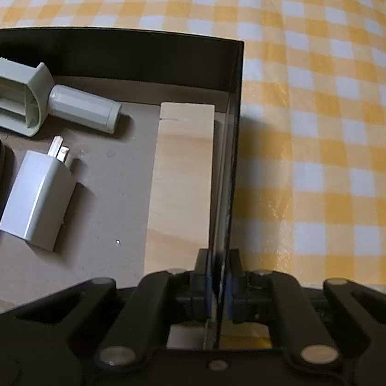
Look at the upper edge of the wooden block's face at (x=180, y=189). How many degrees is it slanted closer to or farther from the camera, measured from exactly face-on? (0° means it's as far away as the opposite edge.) farther from the camera by 19 degrees
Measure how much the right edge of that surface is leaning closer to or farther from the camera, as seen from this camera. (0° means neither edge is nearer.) closer to the camera by 4 degrees
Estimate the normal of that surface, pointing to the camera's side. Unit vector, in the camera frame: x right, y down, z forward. x=-0.03, y=-0.31, z=-0.95
